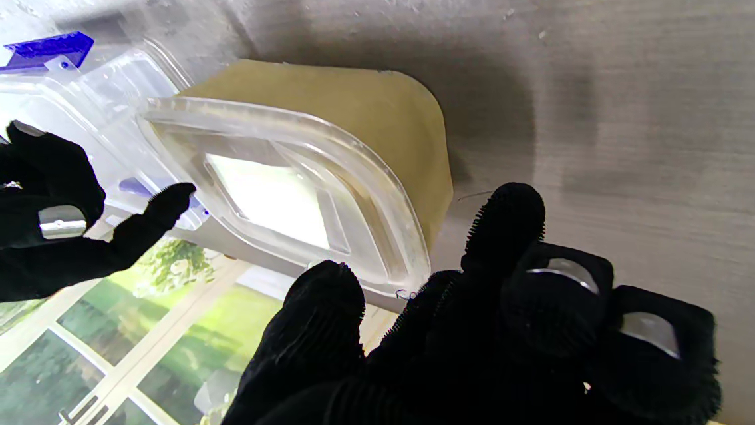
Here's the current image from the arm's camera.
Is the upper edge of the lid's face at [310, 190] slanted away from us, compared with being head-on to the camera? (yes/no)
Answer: no
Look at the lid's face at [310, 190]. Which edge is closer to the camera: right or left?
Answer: right
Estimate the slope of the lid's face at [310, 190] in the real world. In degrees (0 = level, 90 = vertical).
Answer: 2°
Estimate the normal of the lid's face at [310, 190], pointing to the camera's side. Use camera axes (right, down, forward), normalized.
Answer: x=-0.52, y=0.69, z=-0.50
